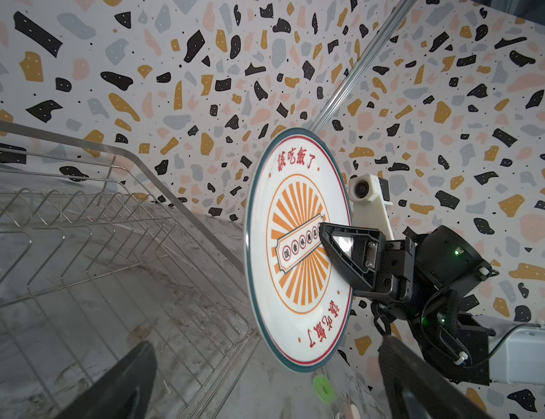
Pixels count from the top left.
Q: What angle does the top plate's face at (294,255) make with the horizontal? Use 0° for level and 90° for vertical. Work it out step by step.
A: Normal (right, down, forward): x=0.80, y=-0.12, z=-0.59
Up: x=0.62, y=-0.76, z=-0.21
Result: 45 deg
